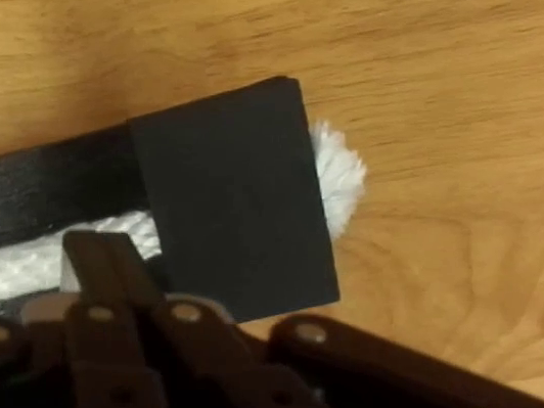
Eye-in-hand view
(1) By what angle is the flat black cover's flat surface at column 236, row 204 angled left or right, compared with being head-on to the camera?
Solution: 15 degrees right
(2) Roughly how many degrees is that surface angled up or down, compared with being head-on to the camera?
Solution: 10 degrees down
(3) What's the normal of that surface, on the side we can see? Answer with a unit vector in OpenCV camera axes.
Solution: (0.30, 0.17, -0.94)
